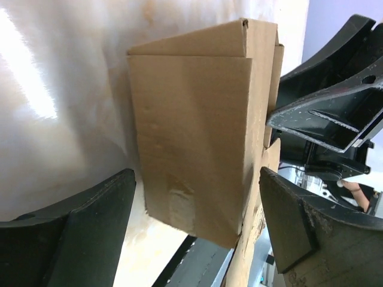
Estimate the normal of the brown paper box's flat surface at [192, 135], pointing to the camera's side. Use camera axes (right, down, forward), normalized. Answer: x=-0.55, y=0.36, z=-0.75
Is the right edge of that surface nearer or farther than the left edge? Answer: Nearer.
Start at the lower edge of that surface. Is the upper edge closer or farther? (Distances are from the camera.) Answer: Closer.
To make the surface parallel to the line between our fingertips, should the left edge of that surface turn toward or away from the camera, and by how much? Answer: Turn it toward the camera by 32°.
